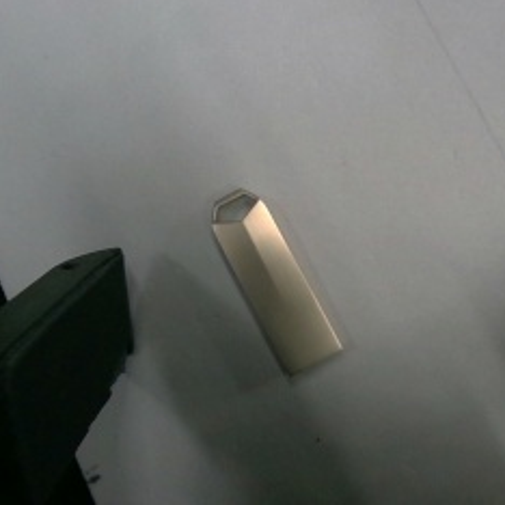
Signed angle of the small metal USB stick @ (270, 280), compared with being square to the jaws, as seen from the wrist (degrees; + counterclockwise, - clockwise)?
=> 29
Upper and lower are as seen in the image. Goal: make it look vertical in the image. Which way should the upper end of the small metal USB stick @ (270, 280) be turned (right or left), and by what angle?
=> turn it right by 27 deg
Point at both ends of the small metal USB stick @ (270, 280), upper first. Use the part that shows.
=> (226, 195) and (315, 366)
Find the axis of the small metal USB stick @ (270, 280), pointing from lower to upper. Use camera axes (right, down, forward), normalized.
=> (-0.46, -0.89, 0.07)
